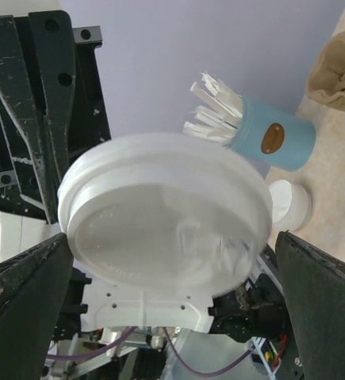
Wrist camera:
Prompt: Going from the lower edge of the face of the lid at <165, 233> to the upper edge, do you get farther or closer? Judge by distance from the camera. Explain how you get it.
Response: Normal (right, down, forward): [-0.13, 0.60, -0.79]
Result: closer

